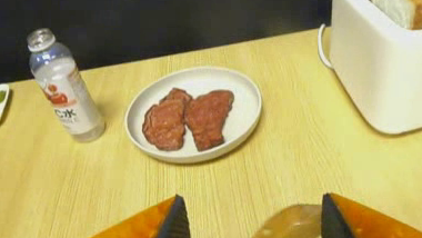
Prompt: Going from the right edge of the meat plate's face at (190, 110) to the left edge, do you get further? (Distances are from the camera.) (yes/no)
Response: yes

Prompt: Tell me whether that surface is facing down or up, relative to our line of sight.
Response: up

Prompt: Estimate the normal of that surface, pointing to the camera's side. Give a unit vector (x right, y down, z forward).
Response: (-0.19, -0.68, -0.70)

